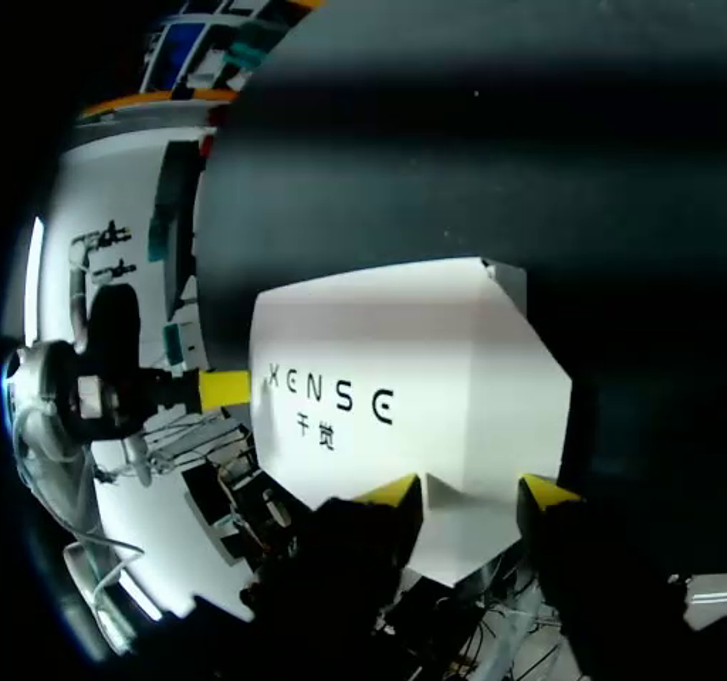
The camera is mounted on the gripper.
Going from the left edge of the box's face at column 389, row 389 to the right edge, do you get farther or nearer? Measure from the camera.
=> nearer
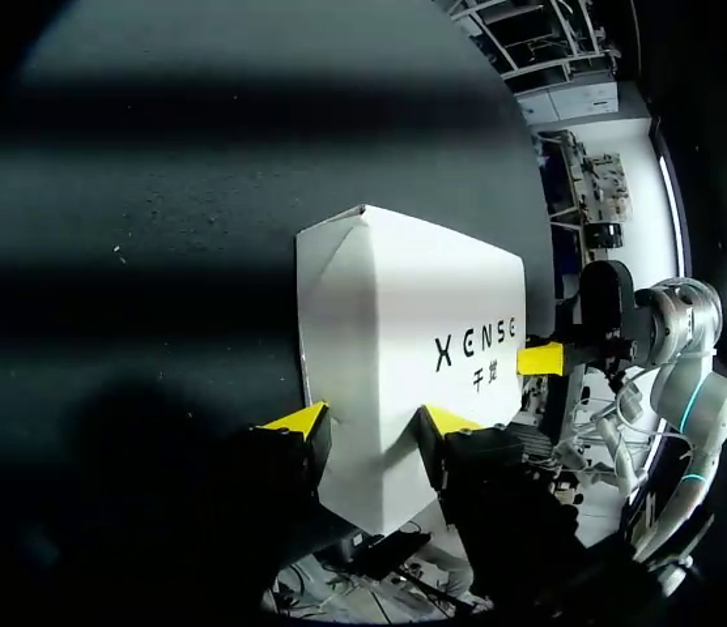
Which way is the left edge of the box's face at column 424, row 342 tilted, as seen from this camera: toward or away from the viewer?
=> toward the viewer
